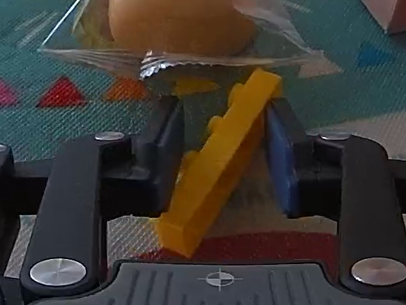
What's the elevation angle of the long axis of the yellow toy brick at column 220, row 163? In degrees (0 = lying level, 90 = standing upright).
8°
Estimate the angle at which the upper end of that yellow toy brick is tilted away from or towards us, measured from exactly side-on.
27° away from us
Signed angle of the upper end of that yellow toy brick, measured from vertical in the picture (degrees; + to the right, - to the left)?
28
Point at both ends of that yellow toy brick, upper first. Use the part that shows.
column 267, row 71 and column 172, row 254
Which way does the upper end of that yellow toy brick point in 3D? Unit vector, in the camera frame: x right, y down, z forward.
x=0.43, y=-0.79, z=0.44
